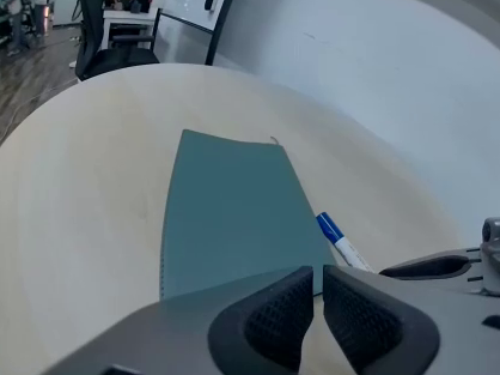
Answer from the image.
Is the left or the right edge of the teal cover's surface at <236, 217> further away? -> right
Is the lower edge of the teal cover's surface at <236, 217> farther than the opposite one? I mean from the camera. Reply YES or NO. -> NO
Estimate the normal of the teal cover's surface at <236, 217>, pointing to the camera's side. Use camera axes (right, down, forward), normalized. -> (0.21, -0.68, -0.70)
